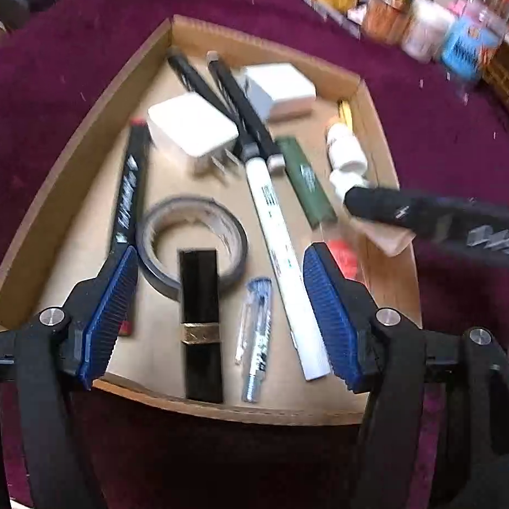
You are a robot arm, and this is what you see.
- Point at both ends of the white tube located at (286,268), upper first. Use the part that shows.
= (251,158) and (318,377)
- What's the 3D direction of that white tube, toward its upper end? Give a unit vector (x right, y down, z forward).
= [-0.24, -0.90, 0.37]
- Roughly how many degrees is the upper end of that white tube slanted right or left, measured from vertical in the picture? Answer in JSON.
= {"direction": "left", "degrees": 17}
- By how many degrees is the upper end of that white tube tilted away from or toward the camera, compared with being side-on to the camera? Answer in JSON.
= {"direction": "away", "degrees": 20}
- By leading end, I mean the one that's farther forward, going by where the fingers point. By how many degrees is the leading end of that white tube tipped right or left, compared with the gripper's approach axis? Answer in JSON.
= {"direction": "left", "degrees": 13}
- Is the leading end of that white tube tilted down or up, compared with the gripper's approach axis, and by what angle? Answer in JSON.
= {"direction": "up", "degrees": 36}
